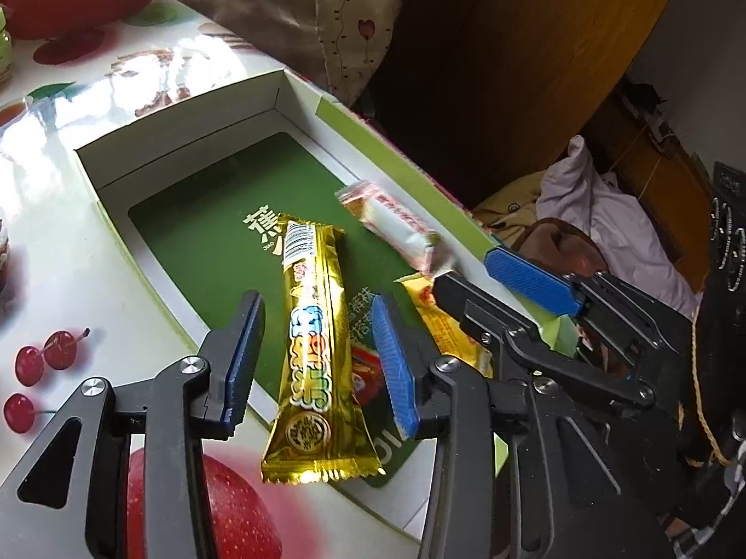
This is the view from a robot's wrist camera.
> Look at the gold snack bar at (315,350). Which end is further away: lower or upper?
Upper
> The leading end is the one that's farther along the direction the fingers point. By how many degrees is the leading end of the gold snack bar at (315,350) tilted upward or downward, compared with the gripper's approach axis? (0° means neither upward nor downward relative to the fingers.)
26 degrees up
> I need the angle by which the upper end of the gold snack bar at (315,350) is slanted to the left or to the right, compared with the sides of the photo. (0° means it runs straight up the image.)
3 degrees left
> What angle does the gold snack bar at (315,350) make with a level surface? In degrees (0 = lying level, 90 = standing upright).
14 degrees
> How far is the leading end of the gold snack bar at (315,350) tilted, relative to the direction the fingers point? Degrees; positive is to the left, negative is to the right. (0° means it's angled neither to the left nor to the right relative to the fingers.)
3
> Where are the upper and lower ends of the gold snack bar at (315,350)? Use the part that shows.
(308,214) and (324,483)
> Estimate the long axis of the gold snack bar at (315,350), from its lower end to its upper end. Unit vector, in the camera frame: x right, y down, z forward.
x=-0.17, y=-0.79, z=0.60
